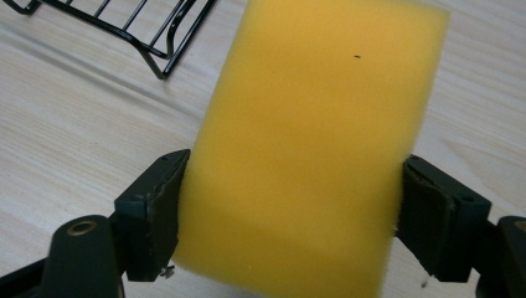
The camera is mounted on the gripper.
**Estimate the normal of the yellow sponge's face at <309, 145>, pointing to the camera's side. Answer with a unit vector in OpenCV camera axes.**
[0.00, -0.12, -0.99]

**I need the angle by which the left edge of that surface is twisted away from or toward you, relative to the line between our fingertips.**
away from me by 1 degree

